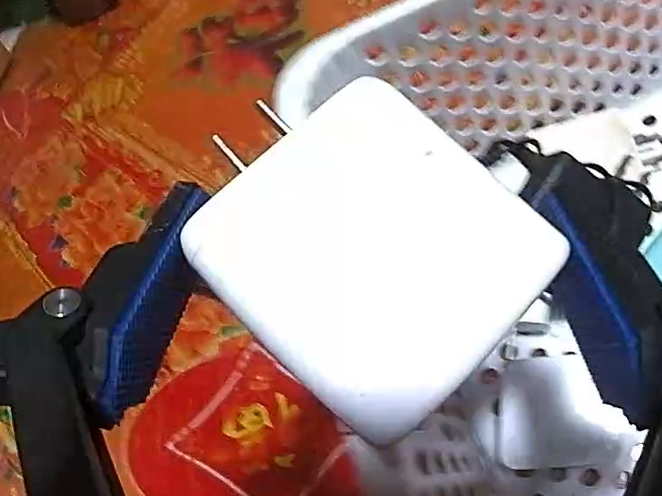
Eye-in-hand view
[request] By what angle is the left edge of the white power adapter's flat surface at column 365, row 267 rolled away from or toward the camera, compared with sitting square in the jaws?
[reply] 0 deg
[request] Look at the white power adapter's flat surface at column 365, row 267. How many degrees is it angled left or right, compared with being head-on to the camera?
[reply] 0 deg
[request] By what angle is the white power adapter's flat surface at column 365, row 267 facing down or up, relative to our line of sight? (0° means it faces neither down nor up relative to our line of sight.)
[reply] 8 deg up
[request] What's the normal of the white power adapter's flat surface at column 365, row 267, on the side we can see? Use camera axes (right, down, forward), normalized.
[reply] [-0.06, -0.17, -0.98]
